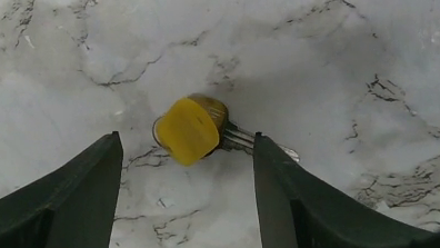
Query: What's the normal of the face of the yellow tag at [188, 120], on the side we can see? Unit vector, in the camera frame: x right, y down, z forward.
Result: x=-0.54, y=0.59, z=-0.60
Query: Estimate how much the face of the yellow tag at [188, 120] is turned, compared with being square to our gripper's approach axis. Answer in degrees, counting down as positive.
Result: -9
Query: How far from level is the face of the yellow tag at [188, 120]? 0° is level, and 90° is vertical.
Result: 29 degrees
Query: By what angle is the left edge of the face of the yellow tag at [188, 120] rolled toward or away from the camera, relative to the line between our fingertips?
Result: 34 degrees away
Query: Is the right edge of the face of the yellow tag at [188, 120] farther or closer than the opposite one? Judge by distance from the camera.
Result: closer
